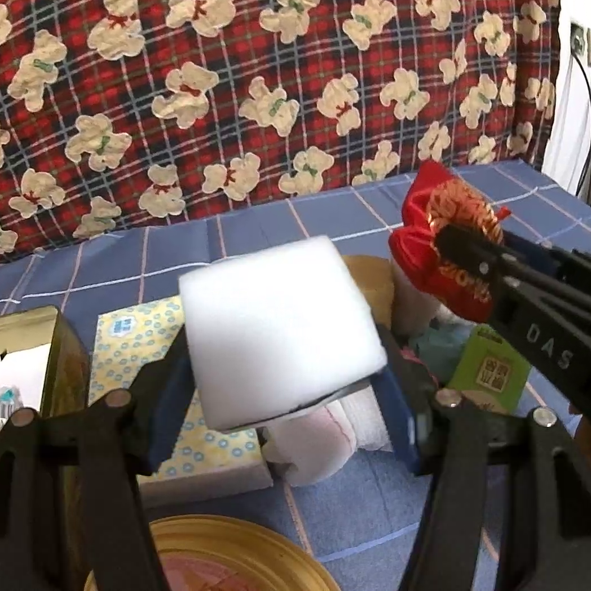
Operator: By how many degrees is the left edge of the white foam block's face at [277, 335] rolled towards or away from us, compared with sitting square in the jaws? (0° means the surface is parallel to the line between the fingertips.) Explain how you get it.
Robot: Normal (right, down, forward): x=0.04, y=-0.50, z=-0.87
Line between the fingertips: x=1.00, y=0.00, z=0.05
Result: 0 degrees.
